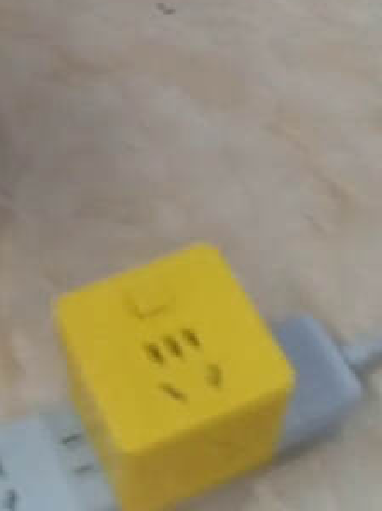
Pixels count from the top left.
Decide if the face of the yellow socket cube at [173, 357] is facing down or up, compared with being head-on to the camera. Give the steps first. Normal (right, down, forward): x=0.05, y=-0.57, z=-0.82
Result: Up
